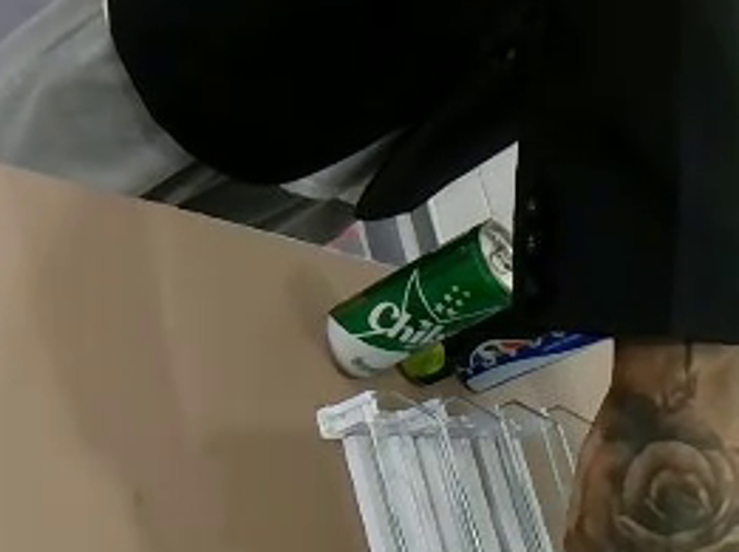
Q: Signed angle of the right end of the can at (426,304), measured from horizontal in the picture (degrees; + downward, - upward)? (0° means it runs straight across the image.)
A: -29
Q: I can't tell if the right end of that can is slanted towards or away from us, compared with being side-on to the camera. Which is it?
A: Towards us
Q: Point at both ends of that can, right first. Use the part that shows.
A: (519,254) and (333,355)
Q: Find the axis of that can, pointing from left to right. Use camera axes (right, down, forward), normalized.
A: [0.74, -0.43, -0.51]
